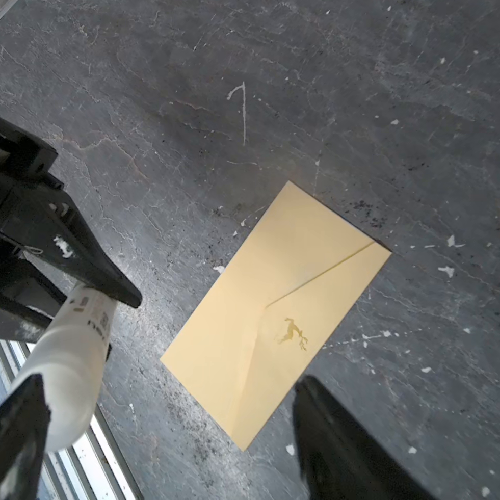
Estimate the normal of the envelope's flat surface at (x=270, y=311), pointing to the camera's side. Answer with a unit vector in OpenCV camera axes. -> x=-0.10, y=-0.04, z=-0.99
